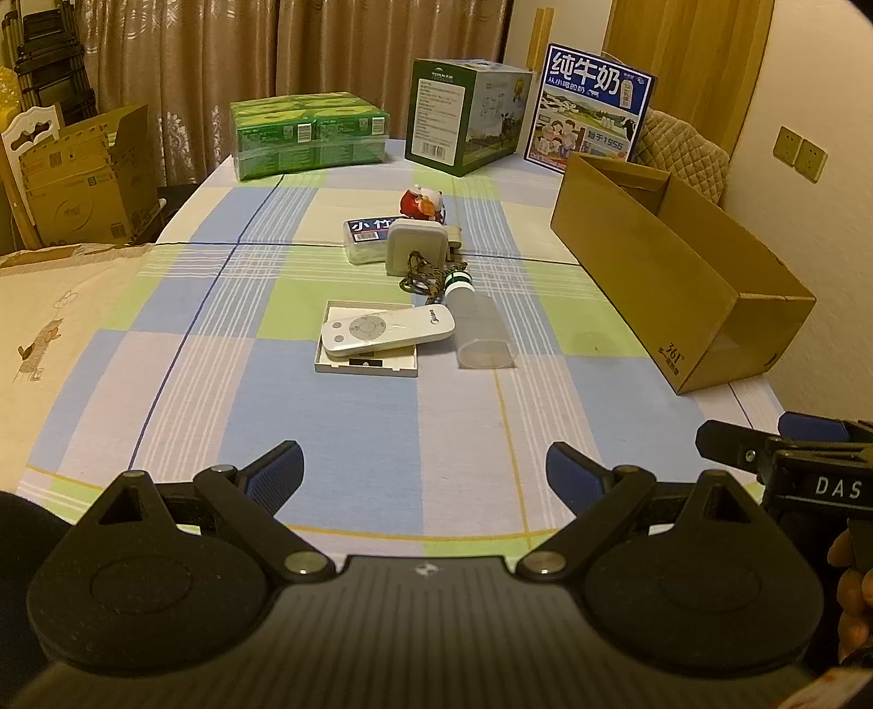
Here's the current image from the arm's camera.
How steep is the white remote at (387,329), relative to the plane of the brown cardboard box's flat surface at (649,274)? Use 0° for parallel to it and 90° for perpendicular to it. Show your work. Ends: right (454,320); left (321,338)
Axis, left to right (right, down, forward): (0.97, -0.14, 0.22)
Other normal: (-0.97, 0.10, -0.21)
Result: 88°
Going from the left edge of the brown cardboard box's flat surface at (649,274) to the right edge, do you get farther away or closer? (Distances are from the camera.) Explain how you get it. Normal (right, down, forward): (-0.97, 0.10, -0.21)
Result: Closer
